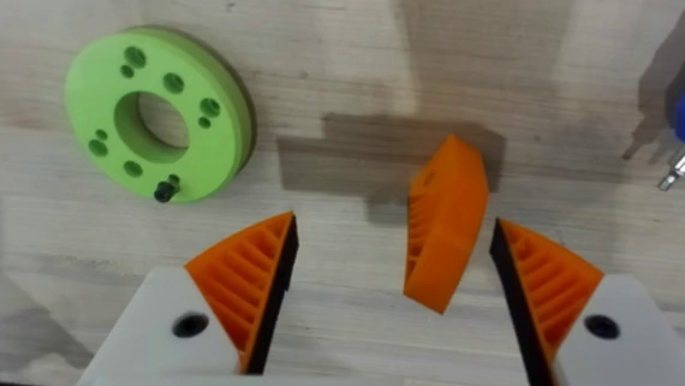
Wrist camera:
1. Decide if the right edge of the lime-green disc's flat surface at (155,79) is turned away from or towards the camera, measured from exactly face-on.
Towards.
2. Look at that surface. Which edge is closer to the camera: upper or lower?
Upper.
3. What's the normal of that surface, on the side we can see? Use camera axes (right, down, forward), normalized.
x=-0.17, y=0.50, z=-0.85
